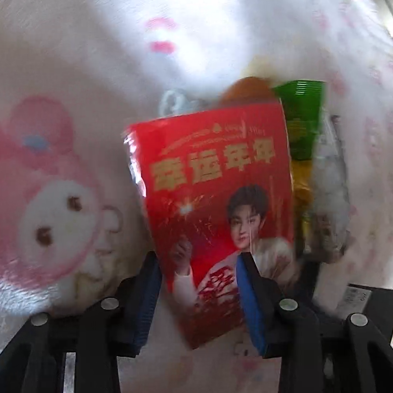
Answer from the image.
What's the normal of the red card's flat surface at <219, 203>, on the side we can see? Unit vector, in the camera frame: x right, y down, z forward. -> (0.43, 0.19, -0.88)
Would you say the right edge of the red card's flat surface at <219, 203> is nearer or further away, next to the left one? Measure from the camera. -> further away
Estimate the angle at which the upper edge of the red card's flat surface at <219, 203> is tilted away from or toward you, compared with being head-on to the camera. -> 14 deg toward
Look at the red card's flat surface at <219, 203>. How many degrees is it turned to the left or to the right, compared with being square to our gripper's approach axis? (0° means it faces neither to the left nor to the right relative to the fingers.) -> 25 deg right
